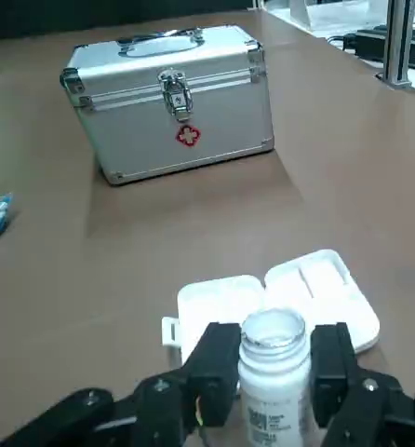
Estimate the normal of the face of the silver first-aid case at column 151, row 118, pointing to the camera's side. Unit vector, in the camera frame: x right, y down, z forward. x=0.15, y=0.58, z=-0.80
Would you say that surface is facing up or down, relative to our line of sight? Down
